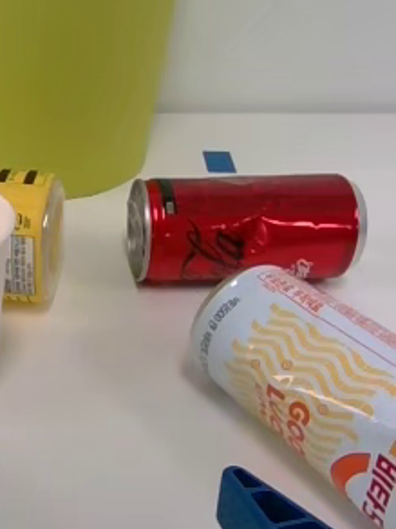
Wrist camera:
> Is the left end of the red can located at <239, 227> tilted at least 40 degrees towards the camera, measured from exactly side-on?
no
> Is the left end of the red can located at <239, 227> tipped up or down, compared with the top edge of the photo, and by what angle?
3 degrees down
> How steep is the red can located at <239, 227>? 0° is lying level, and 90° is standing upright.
1 degree
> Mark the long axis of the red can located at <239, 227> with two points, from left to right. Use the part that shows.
<126, 233> and <366, 221>
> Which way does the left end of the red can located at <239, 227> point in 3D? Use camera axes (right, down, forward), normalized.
x=-0.96, y=0.04, z=-0.27
